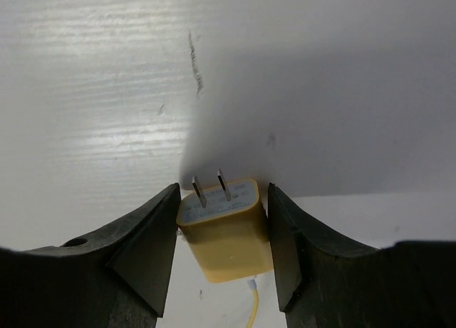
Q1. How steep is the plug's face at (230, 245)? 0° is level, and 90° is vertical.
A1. 5°

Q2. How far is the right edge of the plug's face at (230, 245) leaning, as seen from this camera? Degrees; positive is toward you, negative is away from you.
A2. 3

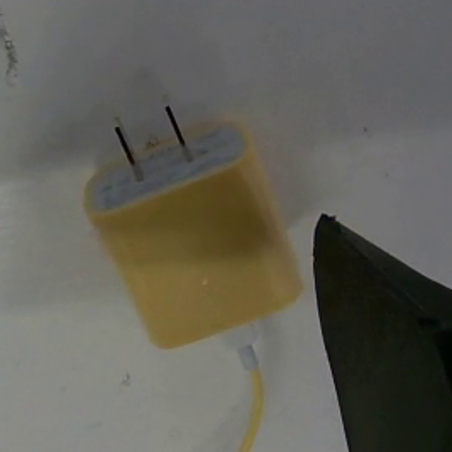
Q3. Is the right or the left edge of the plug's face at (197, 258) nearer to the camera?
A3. the left edge

